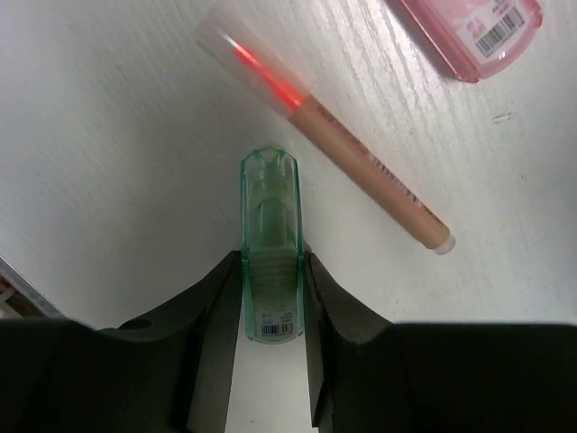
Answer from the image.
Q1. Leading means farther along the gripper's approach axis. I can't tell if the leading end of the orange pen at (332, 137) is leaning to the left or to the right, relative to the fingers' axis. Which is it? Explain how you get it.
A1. Ends: left (205, 18); right (450, 250)
Axis, right to left (right, down, forward): x=-0.75, y=-0.61, z=-0.26
Fingers: x=0.01, y=-0.77, z=0.64
Result: left

